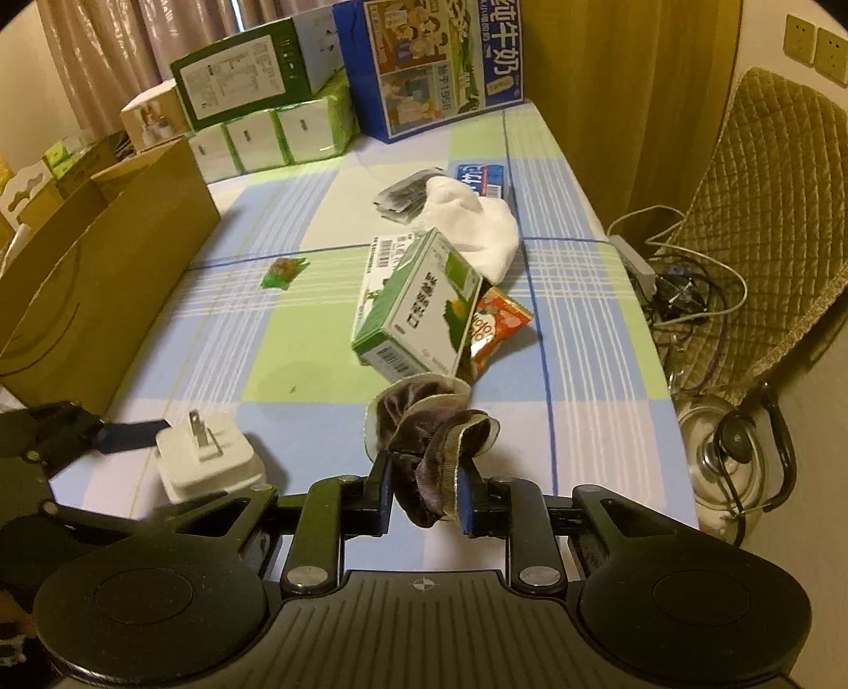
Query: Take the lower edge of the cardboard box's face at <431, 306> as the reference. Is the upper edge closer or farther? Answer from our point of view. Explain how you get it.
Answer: Normal (right, down, forward): x=0.63, y=-0.38, z=-0.68
Result: Farther.
